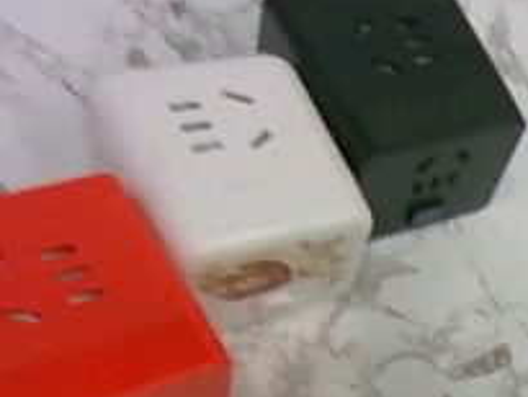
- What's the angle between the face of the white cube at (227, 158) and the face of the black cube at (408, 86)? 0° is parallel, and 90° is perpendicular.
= 1°.
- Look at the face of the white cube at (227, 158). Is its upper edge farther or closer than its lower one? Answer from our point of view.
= Farther.
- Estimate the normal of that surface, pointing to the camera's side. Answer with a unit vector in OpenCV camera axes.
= (0.11, -0.49, -0.86)
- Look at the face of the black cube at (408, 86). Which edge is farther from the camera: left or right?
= Right.
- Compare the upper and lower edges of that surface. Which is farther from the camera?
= Upper.
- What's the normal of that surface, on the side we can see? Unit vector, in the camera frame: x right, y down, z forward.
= (0.11, -0.51, -0.85)
